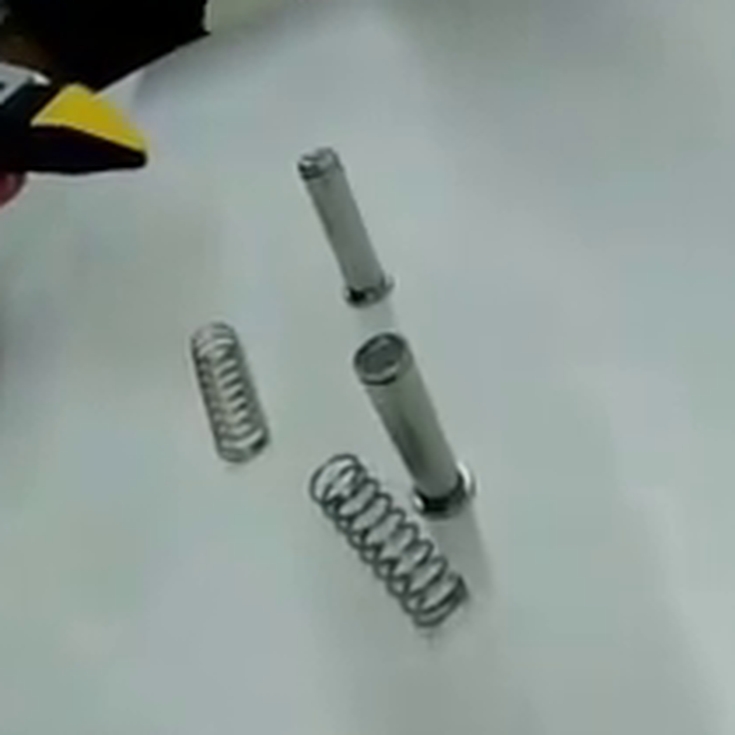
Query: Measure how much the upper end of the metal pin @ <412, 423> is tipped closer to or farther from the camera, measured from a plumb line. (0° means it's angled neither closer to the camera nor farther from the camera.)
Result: 1° closer
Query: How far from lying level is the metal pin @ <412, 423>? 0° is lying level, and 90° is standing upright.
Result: 89°
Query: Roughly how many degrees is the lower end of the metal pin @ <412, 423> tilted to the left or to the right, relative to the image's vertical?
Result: 25° right
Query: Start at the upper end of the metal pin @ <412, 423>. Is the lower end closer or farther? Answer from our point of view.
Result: Farther
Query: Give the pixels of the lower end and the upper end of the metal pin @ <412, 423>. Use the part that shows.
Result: <453, 511> and <373, 337>
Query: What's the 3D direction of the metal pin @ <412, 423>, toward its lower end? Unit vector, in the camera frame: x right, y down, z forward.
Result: x=0.31, y=0.62, z=0.72
